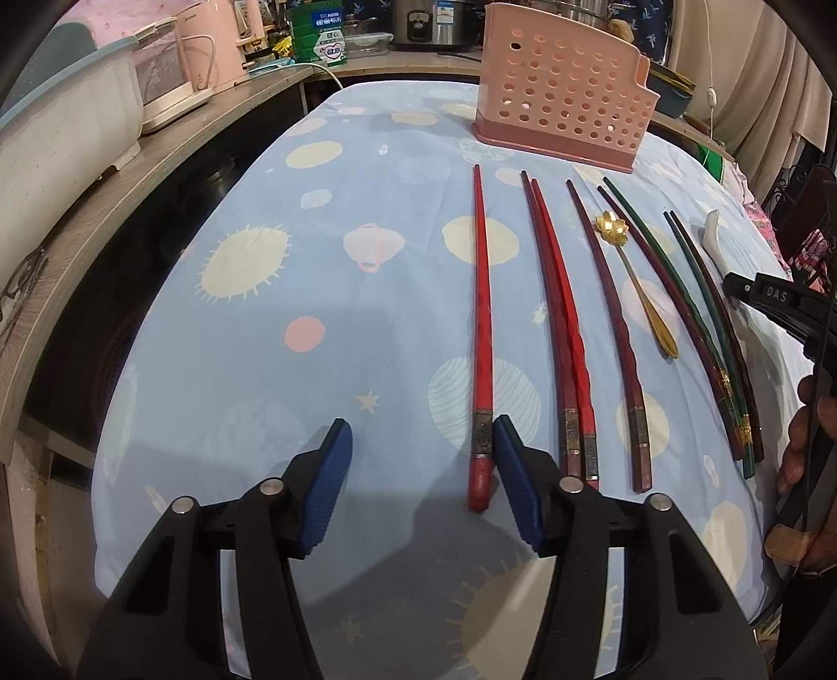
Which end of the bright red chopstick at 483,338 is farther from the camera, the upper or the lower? Upper
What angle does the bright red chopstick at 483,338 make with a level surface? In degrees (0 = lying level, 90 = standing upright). 0 degrees
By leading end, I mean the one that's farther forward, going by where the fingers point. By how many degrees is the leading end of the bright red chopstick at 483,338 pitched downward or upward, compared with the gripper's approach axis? 43 degrees up
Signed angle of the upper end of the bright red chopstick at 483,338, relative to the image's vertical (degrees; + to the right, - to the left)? 0
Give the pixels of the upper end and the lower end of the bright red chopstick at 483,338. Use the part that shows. 476,165 and 477,512
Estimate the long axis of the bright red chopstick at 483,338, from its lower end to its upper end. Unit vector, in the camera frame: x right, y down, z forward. [0.10, -0.84, 0.53]
